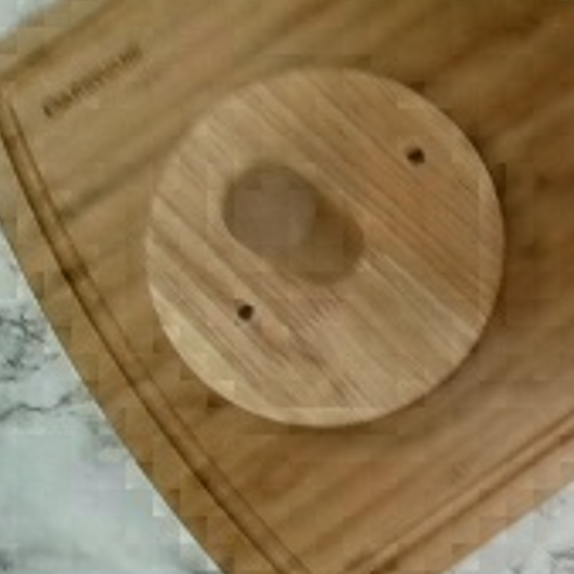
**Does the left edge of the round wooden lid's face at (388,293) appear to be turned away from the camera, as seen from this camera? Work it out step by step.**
Normal (right, down, forward): (-0.29, -0.14, -0.95)
Result: yes

